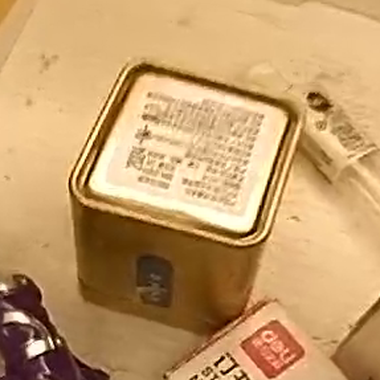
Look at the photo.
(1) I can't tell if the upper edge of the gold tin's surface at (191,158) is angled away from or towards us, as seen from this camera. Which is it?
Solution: Away
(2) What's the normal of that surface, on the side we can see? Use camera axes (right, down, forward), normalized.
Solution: x=0.07, y=-0.55, z=-0.83
